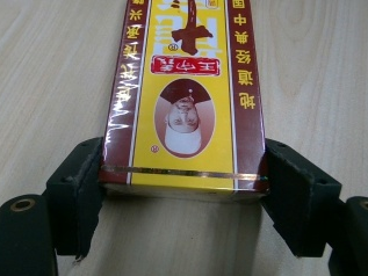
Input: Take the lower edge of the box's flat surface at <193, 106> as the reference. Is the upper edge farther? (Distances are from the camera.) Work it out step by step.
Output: Normal (right, down, forward): (0.07, -0.37, -0.93)
Result: Yes.
